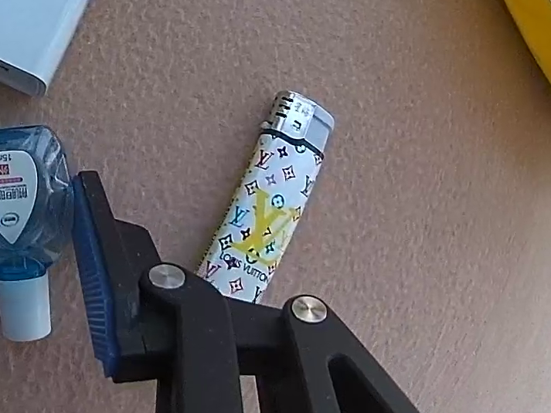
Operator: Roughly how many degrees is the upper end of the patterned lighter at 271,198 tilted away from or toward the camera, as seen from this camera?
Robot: 16° away from the camera
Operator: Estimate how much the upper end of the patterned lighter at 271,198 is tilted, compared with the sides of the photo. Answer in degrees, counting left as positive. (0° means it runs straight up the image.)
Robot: -24
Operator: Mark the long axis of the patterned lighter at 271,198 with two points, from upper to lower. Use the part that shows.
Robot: 309,97 and 223,295
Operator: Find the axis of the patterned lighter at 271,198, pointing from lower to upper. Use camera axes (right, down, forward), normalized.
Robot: (0.38, -0.89, 0.25)
